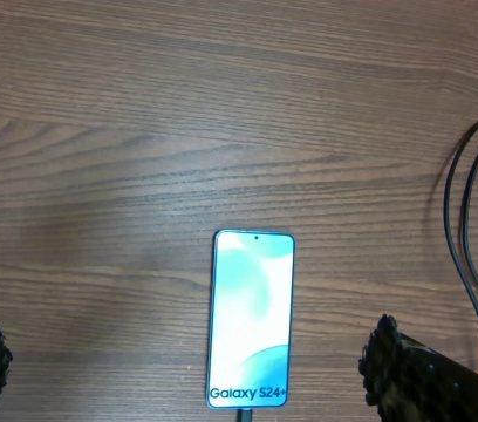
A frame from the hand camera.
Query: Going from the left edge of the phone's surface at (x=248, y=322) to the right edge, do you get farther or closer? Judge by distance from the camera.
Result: farther
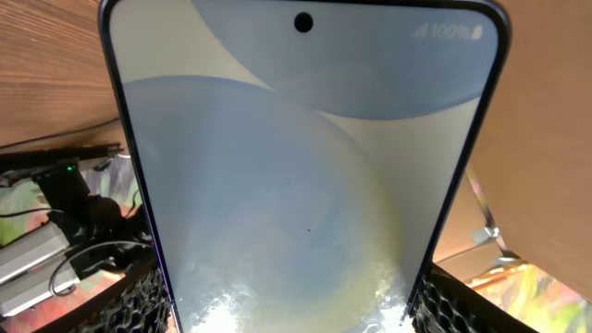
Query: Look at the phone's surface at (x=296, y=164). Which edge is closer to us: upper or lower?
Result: the upper edge
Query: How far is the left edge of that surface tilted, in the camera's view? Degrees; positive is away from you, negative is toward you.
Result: 2
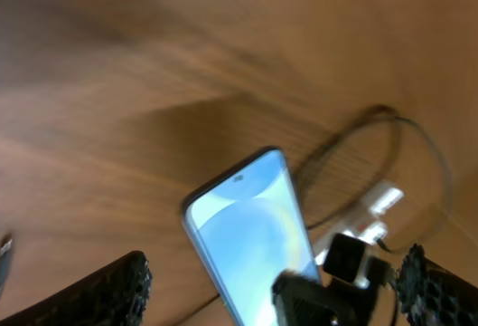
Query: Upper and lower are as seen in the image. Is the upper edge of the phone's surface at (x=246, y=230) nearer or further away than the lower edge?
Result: nearer
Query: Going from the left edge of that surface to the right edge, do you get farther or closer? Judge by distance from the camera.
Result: farther
